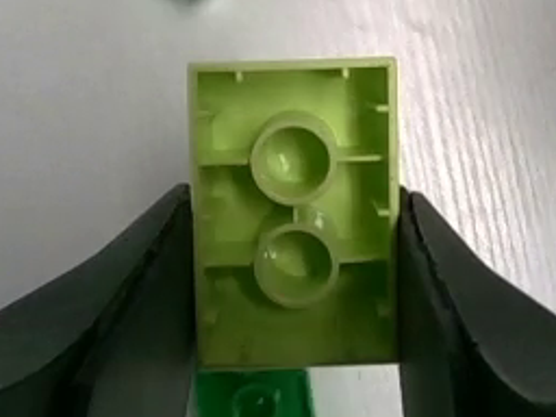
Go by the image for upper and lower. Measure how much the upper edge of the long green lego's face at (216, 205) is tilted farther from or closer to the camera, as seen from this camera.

0 degrees

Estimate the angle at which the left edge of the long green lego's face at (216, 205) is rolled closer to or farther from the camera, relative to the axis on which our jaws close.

Closer to the camera by 3 degrees

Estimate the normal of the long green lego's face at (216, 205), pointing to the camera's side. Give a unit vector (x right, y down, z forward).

(-0.01, 0.01, -1.00)

